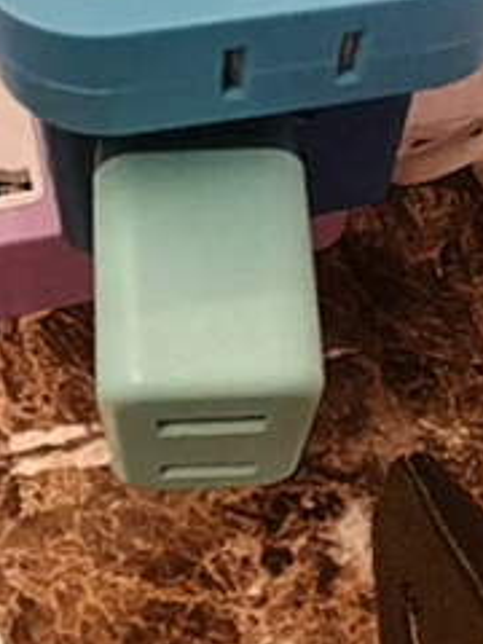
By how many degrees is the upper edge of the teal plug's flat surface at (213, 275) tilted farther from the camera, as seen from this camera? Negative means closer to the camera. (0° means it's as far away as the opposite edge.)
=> 20
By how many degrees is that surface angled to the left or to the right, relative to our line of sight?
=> 3 degrees right.
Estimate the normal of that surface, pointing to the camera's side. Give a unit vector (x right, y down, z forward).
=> x=0.08, y=-0.29, z=-0.95
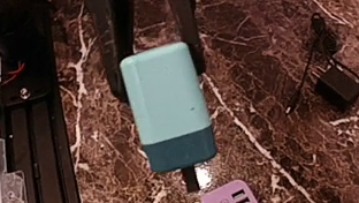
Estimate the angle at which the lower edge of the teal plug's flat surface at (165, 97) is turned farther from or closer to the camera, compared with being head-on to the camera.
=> 6 degrees farther.
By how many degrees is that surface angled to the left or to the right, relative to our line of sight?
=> 0 degrees.
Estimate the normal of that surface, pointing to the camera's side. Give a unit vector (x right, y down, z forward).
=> x=0.03, y=0.11, z=-0.99
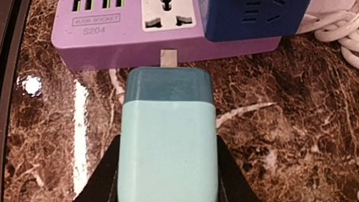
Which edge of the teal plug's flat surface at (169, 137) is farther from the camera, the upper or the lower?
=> Upper.
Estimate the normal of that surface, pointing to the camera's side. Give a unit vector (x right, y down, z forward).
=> x=0.04, y=-0.43, z=-0.90
